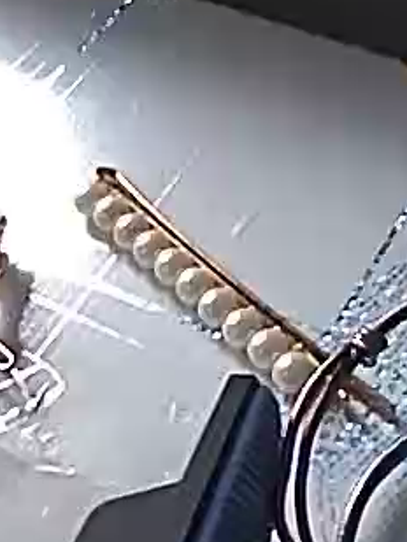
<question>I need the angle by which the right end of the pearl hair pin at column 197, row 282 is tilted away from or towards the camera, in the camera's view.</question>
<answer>36 degrees towards</answer>
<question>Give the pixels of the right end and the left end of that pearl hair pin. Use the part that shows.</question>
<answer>column 310, row 379 and column 86, row 183</answer>
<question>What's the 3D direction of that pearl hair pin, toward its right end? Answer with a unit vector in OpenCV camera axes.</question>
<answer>x=0.62, y=0.53, z=-0.58</answer>
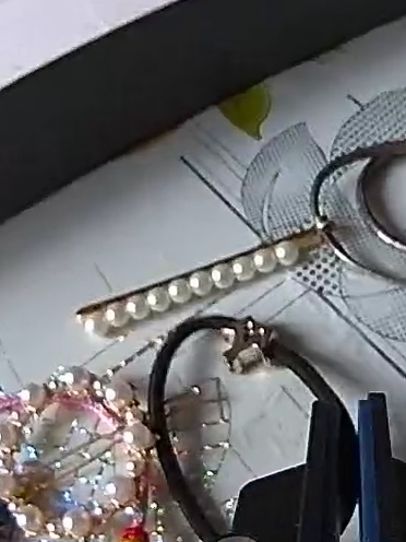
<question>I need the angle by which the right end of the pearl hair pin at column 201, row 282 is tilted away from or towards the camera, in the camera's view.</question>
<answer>3 degrees towards</answer>
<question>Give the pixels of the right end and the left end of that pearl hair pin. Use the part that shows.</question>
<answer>column 324, row 238 and column 79, row 326</answer>
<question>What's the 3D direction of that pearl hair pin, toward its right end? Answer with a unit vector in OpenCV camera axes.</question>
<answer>x=0.94, y=-0.33, z=-0.05</answer>
